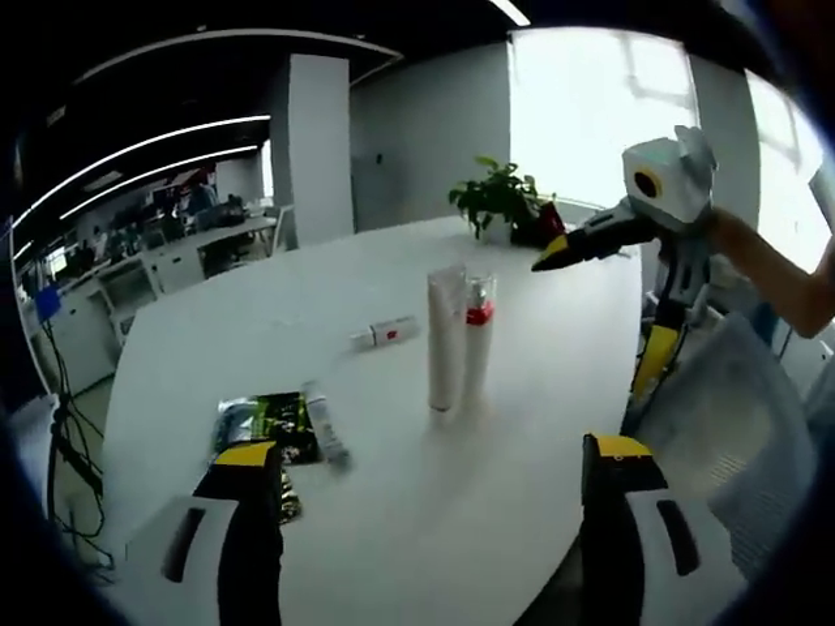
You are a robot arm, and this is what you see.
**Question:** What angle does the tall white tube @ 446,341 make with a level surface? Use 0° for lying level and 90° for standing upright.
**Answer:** 88 deg.

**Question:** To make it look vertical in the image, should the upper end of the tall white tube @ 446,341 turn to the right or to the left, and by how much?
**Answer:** Turn it left by 1 deg.

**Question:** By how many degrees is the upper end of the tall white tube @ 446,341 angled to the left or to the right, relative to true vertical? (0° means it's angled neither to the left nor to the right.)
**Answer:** Left by 1 deg.

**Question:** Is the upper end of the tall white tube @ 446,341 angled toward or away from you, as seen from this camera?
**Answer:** Toward.

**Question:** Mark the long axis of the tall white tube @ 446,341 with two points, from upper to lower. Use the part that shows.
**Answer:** 447,266 and 445,416

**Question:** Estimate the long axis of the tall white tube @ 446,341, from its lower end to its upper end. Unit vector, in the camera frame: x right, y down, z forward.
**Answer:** x=-0.04, y=-0.89, z=-0.44

